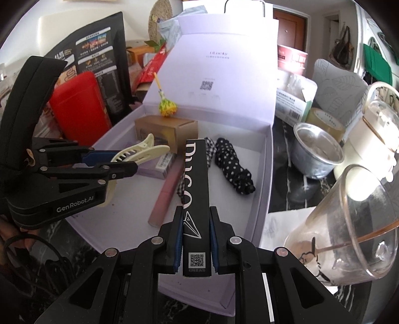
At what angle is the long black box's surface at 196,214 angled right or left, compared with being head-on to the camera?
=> 2° left.
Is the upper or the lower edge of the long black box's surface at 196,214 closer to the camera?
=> Lower.
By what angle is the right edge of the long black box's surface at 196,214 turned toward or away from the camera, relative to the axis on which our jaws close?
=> 2° toward.
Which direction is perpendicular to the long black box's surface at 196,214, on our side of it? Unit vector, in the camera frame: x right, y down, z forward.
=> x=-0.02, y=-0.65, z=-0.76
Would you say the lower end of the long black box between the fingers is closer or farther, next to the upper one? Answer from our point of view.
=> Closer.
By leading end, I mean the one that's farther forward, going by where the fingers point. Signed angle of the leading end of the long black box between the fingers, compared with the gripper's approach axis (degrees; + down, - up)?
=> -38
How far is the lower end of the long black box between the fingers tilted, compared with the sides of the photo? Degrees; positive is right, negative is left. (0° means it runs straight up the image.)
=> 0
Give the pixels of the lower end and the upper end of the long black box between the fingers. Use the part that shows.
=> 196,276 and 196,139
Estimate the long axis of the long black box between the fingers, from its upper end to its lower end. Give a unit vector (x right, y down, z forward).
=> x=0.02, y=0.76, z=-0.65
